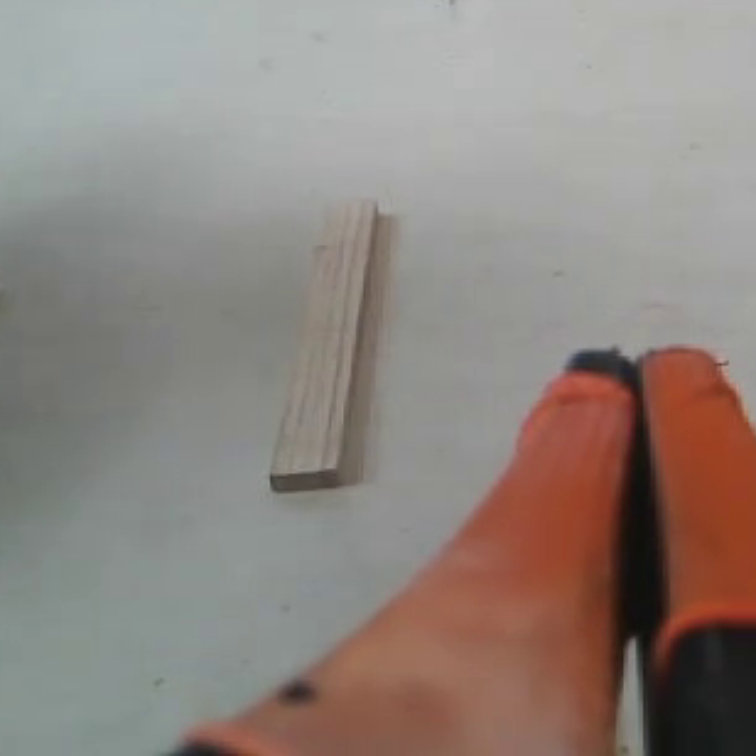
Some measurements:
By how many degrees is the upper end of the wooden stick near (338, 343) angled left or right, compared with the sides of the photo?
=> right by 10°
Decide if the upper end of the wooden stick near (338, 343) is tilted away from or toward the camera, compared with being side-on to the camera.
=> away from the camera
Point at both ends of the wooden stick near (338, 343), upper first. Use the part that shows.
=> (363, 201) and (312, 494)
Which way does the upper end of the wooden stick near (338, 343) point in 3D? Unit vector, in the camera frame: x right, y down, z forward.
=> [0.08, -0.73, 0.68]
